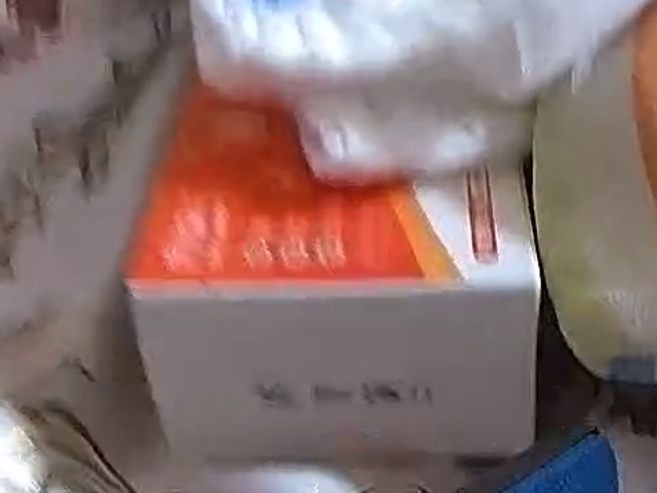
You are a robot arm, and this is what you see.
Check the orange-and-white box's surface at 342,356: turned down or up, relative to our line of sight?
Down.
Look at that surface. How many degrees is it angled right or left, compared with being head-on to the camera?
3° left.
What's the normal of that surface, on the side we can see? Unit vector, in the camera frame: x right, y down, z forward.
(-0.07, 0.52, -0.85)
